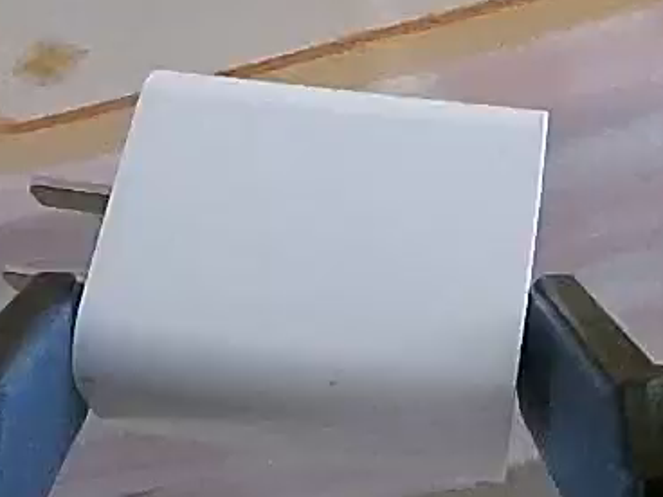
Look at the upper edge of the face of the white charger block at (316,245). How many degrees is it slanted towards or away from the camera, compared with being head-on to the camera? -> Away by 28 deg
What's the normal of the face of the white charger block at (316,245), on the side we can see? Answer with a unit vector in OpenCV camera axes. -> x=-0.02, y=-0.47, z=-0.88
